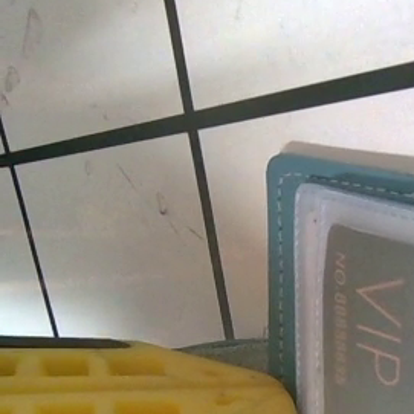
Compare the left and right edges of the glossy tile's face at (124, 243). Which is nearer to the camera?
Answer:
right
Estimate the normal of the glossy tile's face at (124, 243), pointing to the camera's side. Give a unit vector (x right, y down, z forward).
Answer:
[-0.83, 0.11, -0.54]
